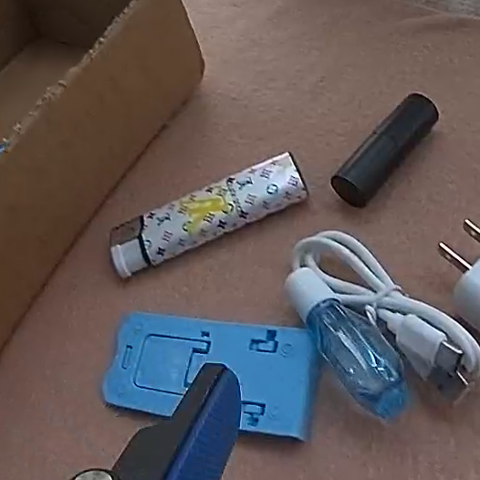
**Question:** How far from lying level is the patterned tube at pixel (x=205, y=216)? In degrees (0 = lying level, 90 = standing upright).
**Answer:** 1 degree

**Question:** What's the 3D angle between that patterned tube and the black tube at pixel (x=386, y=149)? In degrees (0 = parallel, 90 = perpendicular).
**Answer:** 30 degrees

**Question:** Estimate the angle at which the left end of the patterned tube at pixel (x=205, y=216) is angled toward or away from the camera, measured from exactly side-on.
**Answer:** away by 8 degrees

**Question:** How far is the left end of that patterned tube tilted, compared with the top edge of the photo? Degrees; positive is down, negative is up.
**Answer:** 24

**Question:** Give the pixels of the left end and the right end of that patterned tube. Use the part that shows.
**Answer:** (x=110, y=259) and (x=301, y=175)

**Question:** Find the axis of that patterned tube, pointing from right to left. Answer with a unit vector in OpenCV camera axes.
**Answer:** (-0.91, 0.39, 0.09)

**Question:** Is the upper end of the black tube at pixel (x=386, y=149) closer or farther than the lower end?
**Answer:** farther

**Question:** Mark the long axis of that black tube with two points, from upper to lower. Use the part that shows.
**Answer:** (x=431, y=99) and (x=341, y=200)

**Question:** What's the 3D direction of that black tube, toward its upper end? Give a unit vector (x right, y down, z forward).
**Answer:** (0.66, -0.72, 0.23)

